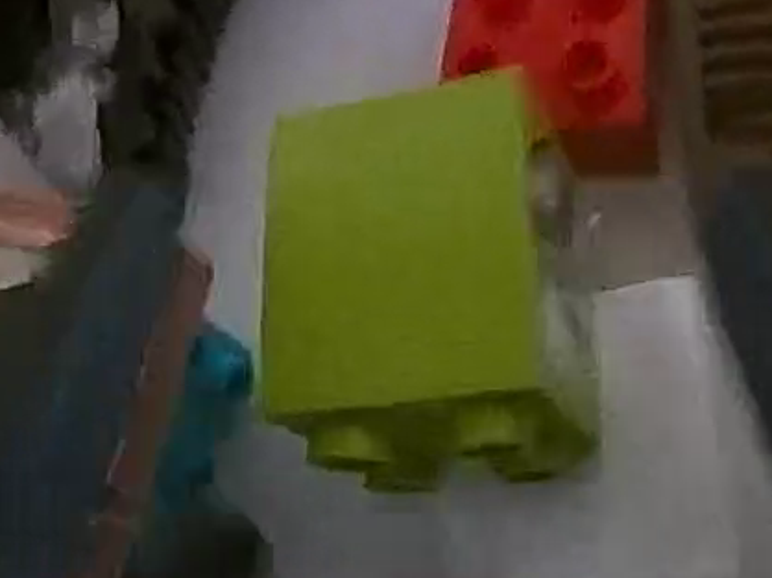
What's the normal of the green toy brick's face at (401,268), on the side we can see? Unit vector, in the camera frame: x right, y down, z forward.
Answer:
[-0.36, -0.30, -0.88]
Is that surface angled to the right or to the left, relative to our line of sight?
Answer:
To the left.
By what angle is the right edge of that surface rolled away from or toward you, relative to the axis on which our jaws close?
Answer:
Toward me by 19°.
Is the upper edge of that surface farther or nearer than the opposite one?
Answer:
Farther.
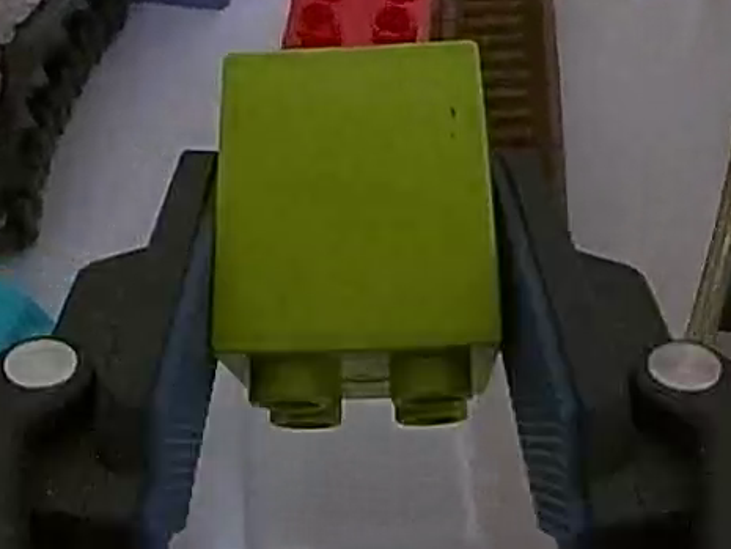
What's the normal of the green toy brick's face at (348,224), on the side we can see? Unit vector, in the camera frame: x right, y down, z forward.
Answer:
[-0.05, -0.21, -0.98]
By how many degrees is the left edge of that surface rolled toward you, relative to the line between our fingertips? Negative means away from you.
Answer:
-4
